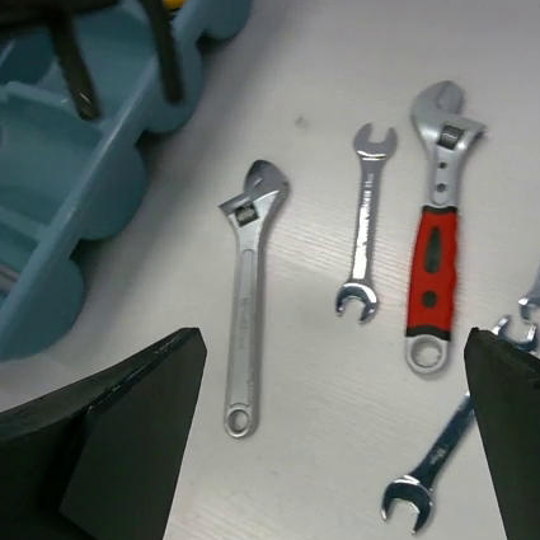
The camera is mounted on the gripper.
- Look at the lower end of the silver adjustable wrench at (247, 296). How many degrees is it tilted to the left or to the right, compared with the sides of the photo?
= 3° to the left
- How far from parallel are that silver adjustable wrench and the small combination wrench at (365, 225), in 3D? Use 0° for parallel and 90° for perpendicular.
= 7°
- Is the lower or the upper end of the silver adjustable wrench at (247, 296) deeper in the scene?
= The upper end
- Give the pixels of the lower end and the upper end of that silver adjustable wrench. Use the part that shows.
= (239, 437) and (255, 159)
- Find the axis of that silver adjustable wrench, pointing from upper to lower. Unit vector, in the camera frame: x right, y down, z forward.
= x=-0.04, y=0.95, z=-0.31
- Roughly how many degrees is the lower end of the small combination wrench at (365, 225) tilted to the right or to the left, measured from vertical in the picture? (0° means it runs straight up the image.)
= 6° to the left
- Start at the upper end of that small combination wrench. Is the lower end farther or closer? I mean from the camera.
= Closer
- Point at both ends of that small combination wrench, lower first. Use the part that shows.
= (354, 322) and (377, 124)
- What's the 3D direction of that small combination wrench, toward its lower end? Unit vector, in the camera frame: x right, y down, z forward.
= x=-0.16, y=0.94, z=-0.29
